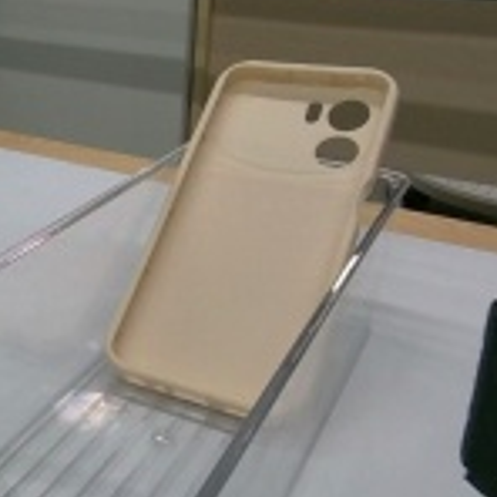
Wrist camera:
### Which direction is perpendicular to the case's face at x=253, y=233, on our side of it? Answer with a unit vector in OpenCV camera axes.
[-0.05, -0.56, -0.82]

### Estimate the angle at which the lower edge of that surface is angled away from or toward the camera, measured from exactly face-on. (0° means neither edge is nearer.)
35 degrees toward the camera

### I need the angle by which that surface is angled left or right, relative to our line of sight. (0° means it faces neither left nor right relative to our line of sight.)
4 degrees left

